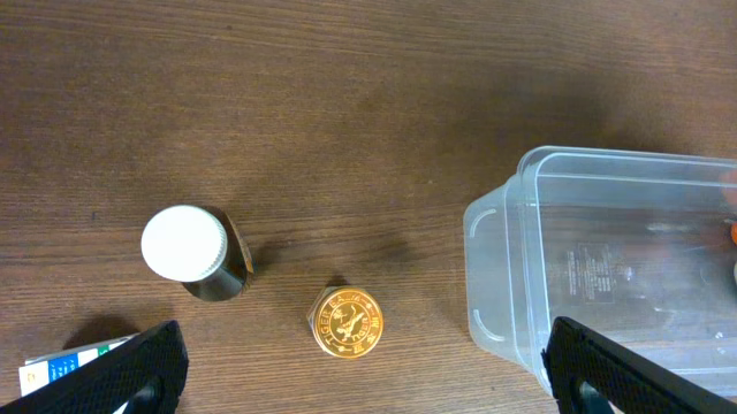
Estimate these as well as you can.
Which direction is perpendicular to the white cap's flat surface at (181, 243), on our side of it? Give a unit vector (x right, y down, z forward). (0.26, -0.16, -0.95)
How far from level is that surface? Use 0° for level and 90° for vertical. 5 degrees
